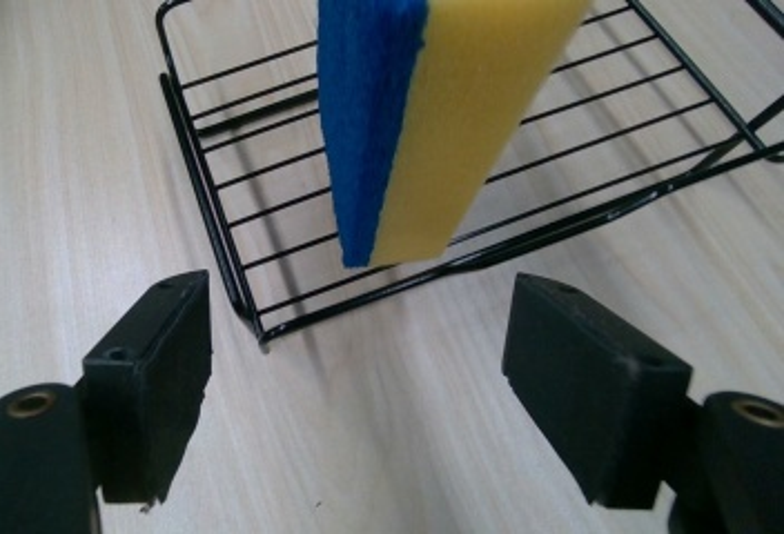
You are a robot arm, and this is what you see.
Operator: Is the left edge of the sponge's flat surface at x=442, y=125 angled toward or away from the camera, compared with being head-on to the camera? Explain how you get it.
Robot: Normal (right, down, forward): [0.13, 0.90, -0.42]
Result: toward
